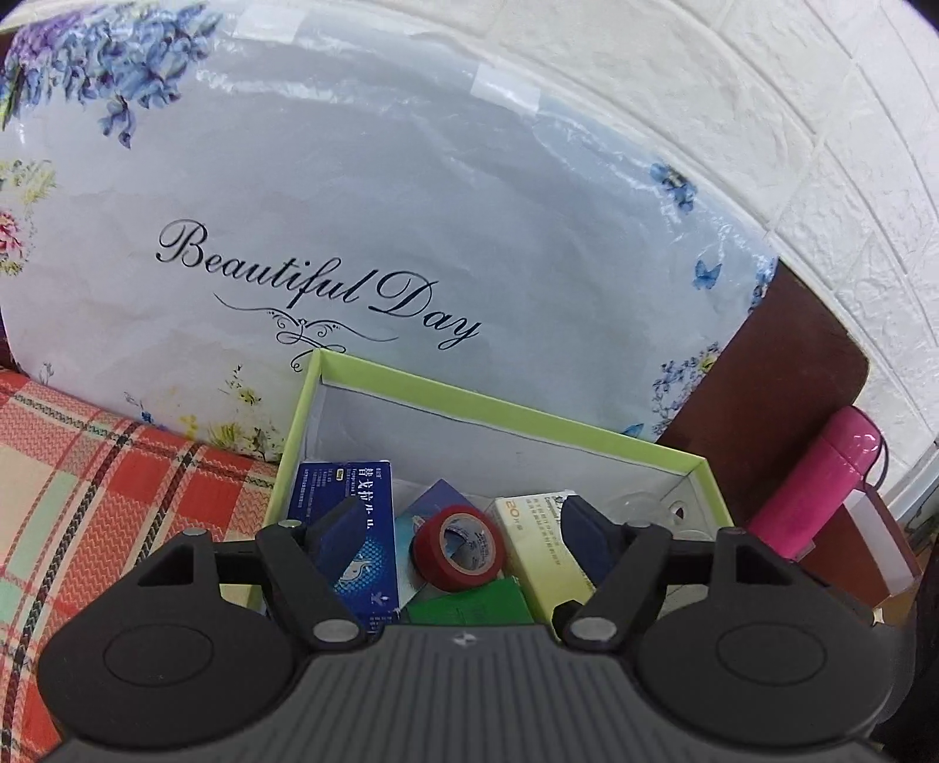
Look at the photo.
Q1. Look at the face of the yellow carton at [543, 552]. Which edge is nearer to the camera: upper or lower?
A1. The lower edge.

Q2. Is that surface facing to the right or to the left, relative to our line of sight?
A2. To the right.

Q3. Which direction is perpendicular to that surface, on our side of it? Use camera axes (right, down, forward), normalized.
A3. [0.38, -0.72, -0.58]

